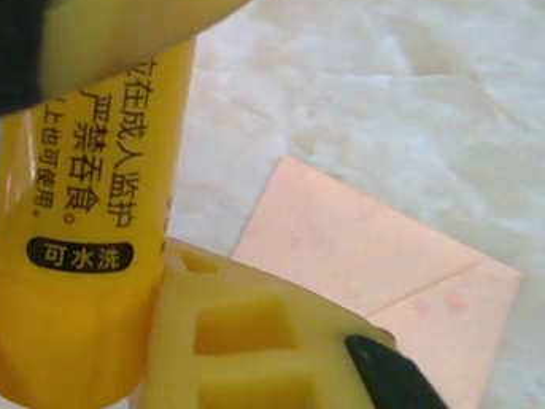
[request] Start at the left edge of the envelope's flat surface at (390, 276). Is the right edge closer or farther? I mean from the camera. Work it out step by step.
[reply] Normal (right, down, forward): [0.16, -0.26, -0.95]
Result: Farther.
